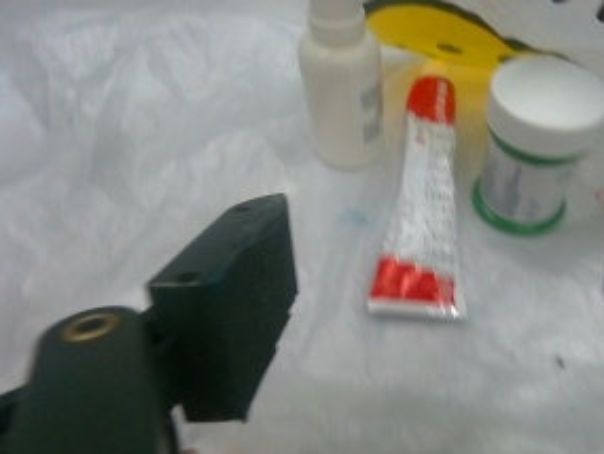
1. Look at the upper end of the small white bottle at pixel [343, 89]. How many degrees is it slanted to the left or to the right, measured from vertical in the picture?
Left by 5 degrees
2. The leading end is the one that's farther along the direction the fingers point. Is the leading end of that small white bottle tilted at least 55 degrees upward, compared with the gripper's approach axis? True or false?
False
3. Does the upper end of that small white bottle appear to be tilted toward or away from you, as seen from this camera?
Toward
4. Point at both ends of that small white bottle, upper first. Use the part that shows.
[336, 0] and [350, 169]
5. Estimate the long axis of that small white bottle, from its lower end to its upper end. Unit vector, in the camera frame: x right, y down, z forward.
(-0.14, -0.77, -0.62)
